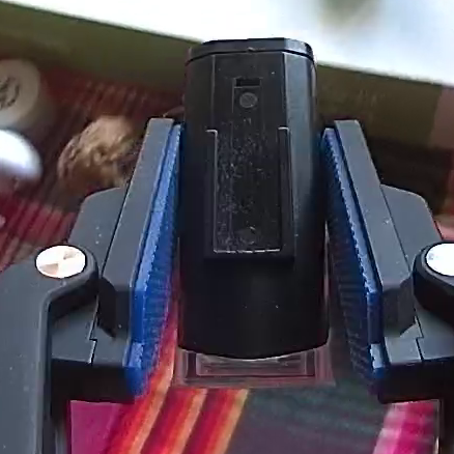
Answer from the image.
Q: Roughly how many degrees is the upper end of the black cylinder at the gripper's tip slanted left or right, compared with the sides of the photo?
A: Right by 2 degrees
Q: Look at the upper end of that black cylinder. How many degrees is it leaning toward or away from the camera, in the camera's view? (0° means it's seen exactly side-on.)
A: Away by 13 degrees
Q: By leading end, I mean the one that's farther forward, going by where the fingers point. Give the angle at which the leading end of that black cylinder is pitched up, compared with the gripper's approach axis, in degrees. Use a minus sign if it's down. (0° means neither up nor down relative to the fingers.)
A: 43
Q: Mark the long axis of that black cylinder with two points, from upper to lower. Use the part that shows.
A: (257, 38) and (246, 359)
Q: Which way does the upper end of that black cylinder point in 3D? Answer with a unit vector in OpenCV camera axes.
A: [0.05, -0.98, 0.17]
